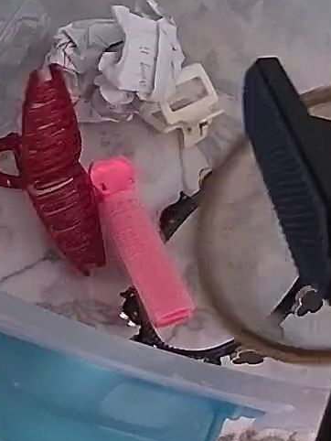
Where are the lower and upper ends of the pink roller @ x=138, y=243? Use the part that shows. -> x=178, y=325 and x=99, y=159
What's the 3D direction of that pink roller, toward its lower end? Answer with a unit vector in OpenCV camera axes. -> (0.43, 0.90, -0.11)
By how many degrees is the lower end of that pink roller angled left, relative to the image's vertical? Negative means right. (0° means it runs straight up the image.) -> -25
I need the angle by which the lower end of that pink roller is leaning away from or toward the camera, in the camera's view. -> toward the camera by 5 deg
